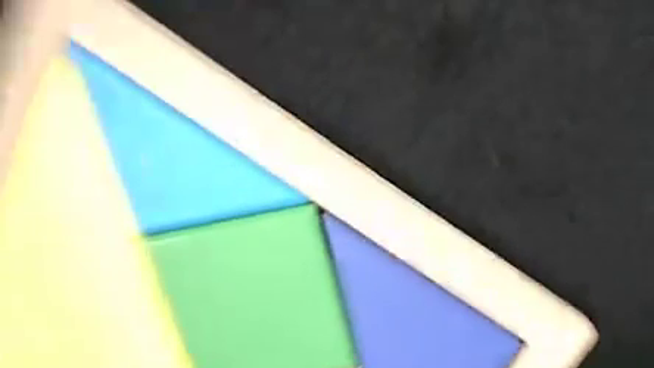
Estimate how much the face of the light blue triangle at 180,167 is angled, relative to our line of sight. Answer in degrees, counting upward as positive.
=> -2
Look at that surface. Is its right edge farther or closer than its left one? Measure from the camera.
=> closer
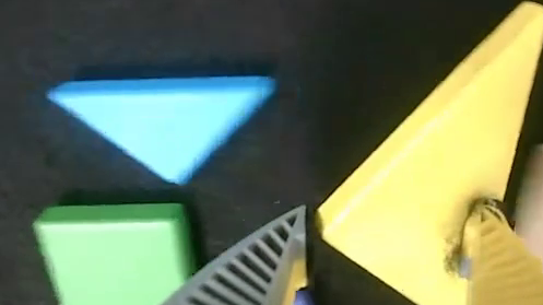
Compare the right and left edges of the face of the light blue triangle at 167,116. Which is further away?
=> left
